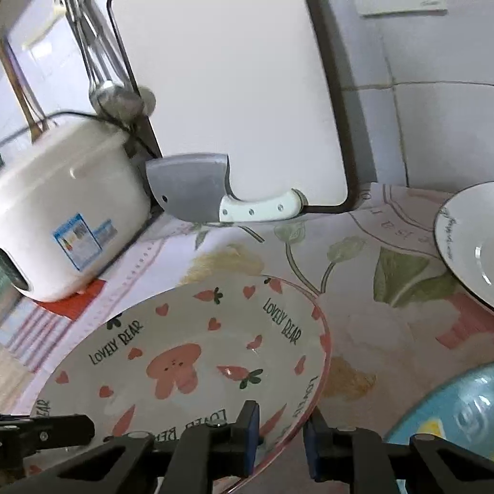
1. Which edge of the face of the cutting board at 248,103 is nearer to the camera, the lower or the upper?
upper
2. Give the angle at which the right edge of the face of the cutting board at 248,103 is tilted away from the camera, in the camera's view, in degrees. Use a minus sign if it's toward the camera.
-35
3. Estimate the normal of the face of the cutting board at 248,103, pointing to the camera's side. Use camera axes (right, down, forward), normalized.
x=-0.56, y=0.50, z=-0.66
